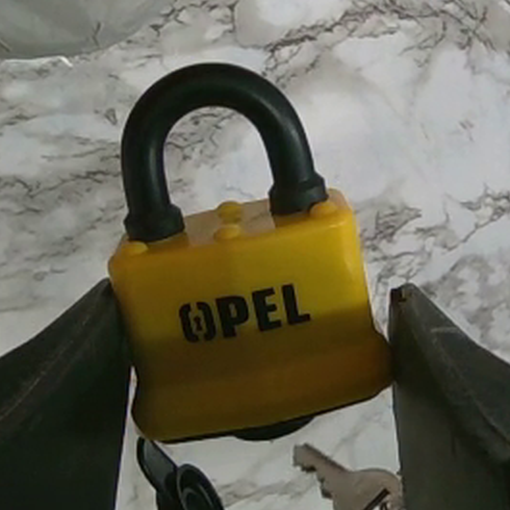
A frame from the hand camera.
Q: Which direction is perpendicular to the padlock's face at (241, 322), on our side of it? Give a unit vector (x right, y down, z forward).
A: [0.02, 0.25, -0.97]
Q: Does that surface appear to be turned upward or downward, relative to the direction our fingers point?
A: Up.
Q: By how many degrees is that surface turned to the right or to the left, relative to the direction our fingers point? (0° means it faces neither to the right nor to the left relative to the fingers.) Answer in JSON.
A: {"direction": "right", "degrees": 5}
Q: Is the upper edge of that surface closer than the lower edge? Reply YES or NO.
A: YES
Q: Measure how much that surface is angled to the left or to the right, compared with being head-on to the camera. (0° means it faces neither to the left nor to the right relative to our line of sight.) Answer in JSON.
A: {"direction": "none", "degrees": 0}
